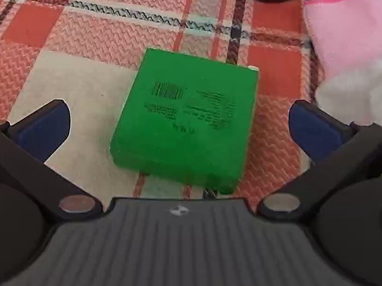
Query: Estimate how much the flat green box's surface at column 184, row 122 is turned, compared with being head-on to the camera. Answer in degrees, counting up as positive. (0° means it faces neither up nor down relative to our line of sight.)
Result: 25
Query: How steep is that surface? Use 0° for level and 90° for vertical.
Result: 2°
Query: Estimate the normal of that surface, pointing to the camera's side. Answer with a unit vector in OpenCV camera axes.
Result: (0.03, -0.36, -0.93)
